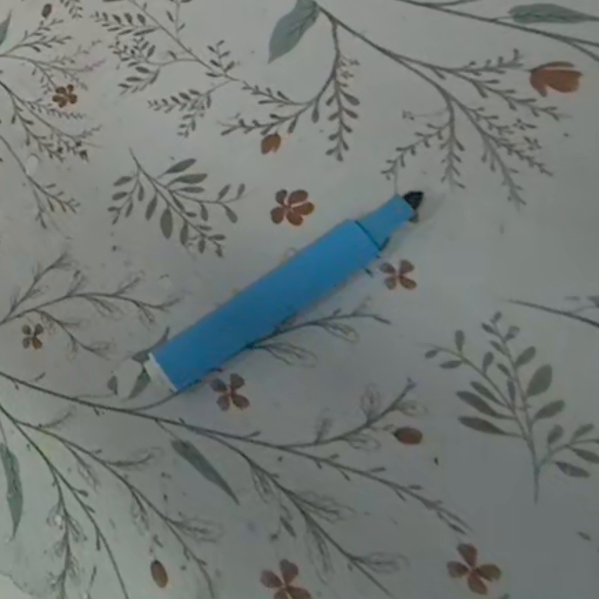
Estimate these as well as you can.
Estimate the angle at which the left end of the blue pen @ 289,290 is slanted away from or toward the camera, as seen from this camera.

4° toward

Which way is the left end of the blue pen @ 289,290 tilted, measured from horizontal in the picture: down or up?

down

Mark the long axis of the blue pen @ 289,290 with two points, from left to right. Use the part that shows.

163,377 and 425,196

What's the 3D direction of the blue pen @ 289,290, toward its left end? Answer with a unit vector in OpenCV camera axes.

[-0.79, 0.61, -0.07]

